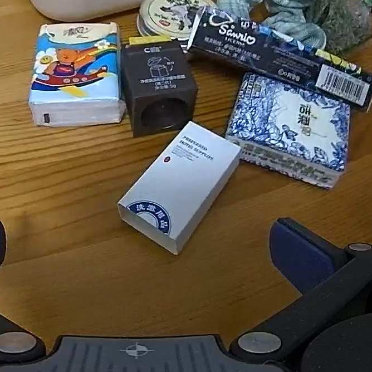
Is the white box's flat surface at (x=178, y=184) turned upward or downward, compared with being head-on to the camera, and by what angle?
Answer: upward by 29°
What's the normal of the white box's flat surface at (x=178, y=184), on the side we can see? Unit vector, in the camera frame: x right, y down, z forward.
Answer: [0.11, -0.47, -0.87]
